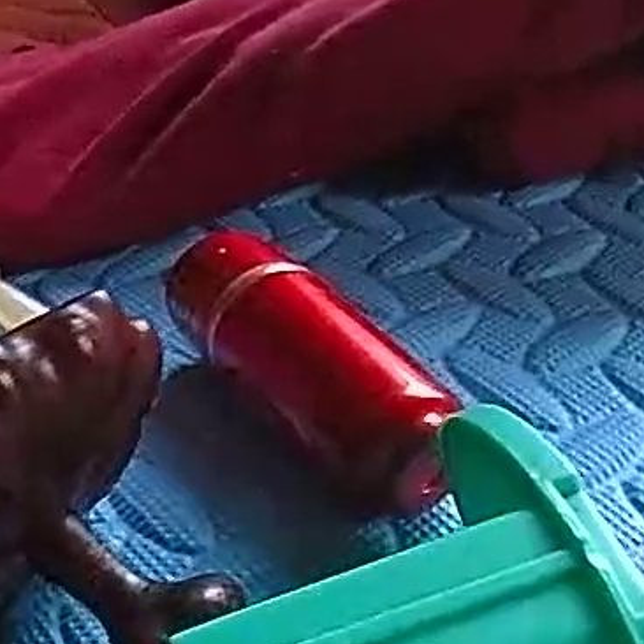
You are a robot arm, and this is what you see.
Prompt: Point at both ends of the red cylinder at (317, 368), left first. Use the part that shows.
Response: (186, 249) and (442, 493)

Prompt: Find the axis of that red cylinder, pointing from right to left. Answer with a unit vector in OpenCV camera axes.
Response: [-0.57, -0.52, 0.64]

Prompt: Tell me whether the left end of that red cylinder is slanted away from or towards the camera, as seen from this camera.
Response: away from the camera

